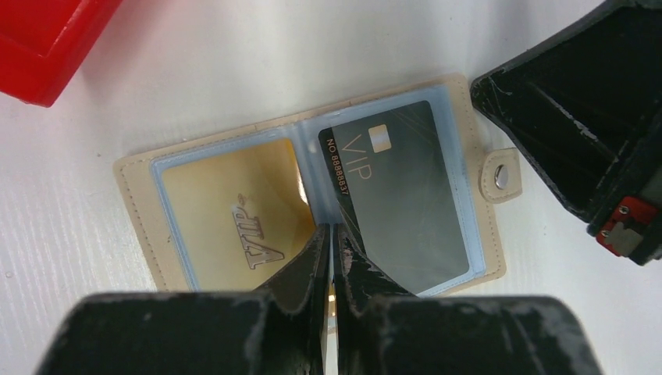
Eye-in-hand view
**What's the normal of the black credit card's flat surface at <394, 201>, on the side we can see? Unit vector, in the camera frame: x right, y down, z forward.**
(0.18, 0.08, -0.98)

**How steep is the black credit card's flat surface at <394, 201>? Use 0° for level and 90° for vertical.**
2°

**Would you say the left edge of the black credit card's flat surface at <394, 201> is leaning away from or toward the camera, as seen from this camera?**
Toward the camera

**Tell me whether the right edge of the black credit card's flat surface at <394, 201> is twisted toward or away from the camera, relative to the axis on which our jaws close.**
Away from the camera

